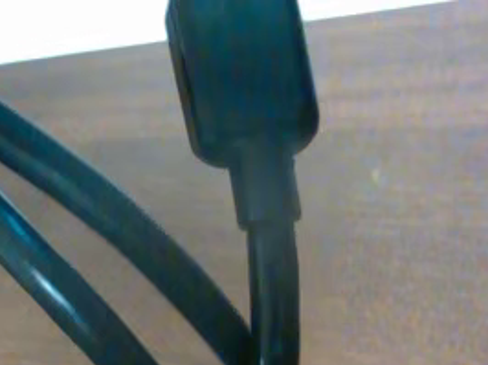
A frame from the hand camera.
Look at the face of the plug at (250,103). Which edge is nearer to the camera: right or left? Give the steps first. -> Normal (right, down, forward): [0.17, -0.10, -0.98]
Result: left
